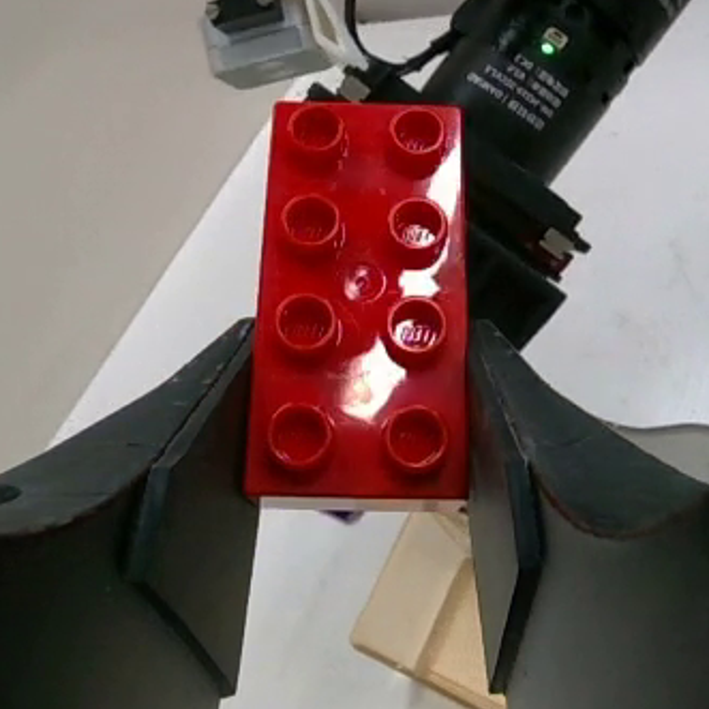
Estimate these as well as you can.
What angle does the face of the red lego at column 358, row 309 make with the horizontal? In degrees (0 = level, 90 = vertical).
31°
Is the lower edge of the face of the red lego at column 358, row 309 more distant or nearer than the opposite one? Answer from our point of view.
nearer
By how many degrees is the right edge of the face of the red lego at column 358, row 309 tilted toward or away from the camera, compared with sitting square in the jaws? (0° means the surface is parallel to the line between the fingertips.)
away by 1°
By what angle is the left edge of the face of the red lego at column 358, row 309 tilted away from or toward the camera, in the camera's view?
away by 1°
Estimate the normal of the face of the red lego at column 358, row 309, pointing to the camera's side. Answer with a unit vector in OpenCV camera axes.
x=-0.03, y=-0.30, z=-0.95
